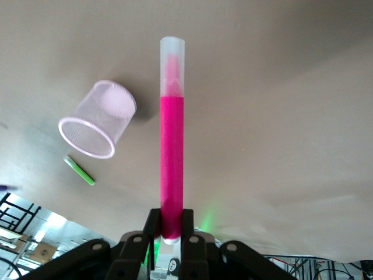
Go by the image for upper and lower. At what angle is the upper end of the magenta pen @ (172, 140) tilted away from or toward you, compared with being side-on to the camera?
7 deg toward me.

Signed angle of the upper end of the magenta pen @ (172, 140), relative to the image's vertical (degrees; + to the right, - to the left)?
0

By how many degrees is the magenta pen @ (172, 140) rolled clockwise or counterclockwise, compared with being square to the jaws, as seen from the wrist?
1 deg clockwise.

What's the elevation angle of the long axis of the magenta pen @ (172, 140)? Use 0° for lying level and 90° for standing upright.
42 deg.

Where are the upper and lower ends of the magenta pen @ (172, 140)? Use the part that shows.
(172, 37) and (172, 243)

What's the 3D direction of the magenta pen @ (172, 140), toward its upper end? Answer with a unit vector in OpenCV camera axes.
(0.01, -0.99, -0.10)

